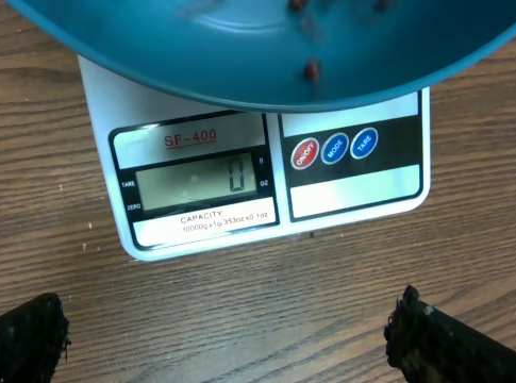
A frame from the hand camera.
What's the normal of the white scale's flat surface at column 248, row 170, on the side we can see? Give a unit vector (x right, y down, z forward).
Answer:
[0.18, 0.23, -0.96]
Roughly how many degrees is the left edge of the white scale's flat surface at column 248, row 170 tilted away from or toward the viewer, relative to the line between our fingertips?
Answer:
Toward the viewer by 7 degrees
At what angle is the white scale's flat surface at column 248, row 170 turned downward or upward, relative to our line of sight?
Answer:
Downward by 10 degrees
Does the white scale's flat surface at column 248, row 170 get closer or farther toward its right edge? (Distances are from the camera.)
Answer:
Farther
